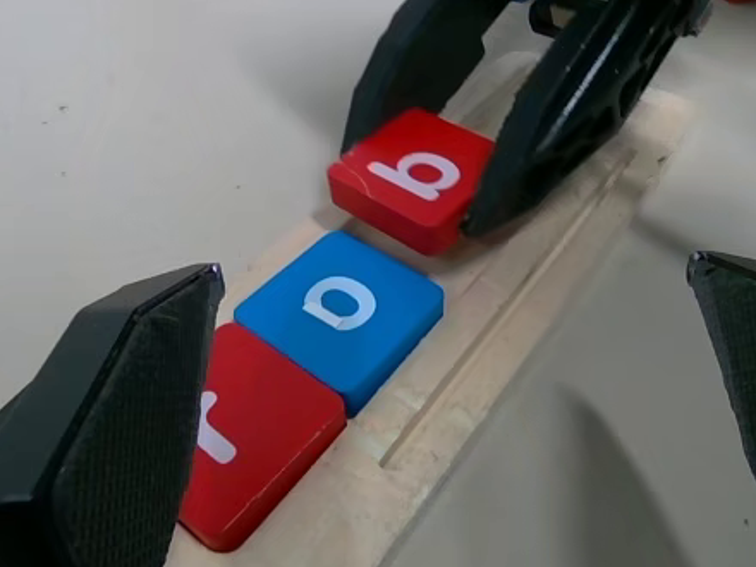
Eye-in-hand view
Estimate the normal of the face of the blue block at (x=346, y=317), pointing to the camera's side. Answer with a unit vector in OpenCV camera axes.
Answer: x=0.00, y=-0.65, z=-0.76
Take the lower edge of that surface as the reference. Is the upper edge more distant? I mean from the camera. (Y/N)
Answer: Y
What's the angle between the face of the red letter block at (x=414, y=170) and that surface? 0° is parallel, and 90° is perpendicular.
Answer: 5 deg
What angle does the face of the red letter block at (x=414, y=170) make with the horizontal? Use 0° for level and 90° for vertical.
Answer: 3 deg
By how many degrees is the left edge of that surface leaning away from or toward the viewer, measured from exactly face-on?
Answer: 5 deg away
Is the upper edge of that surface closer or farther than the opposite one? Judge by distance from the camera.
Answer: farther
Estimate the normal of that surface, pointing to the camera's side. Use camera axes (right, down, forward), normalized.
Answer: x=-0.09, y=-0.64, z=-0.76
